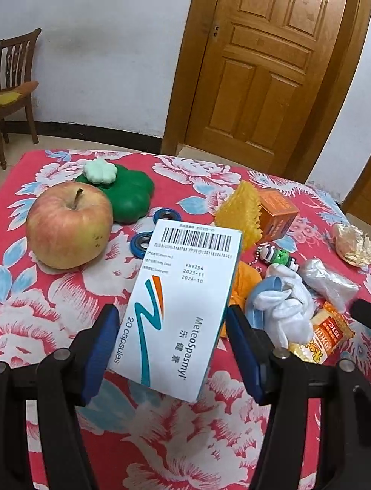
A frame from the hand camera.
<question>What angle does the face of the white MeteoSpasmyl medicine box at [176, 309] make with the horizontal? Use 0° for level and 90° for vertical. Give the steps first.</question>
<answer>Normal (right, down, forward): x=-0.23, y=-0.41, z=-0.88
Up: x=0.19, y=-0.66, z=-0.73
Result: 30 deg</answer>
